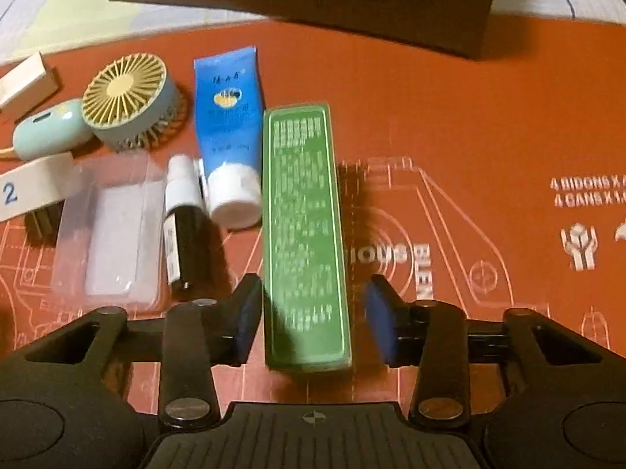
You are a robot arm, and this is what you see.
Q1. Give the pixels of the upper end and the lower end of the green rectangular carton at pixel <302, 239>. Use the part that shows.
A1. <296, 104> and <309, 373>

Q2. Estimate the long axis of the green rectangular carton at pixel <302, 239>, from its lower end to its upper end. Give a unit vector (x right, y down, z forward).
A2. x=-0.06, y=-0.90, z=0.44

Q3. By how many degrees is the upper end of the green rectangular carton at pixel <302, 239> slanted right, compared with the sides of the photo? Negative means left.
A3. -3

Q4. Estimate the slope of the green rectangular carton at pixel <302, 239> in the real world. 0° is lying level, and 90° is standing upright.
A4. 4 degrees

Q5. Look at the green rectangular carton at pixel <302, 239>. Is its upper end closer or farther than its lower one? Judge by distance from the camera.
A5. Farther

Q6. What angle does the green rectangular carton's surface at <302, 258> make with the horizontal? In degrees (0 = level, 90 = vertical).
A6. 4 degrees

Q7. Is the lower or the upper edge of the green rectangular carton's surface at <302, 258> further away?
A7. Upper

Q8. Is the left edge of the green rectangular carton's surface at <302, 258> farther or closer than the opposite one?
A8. Farther

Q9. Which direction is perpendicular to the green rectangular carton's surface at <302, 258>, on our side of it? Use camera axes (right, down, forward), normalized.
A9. x=-0.11, y=-0.43, z=-0.90

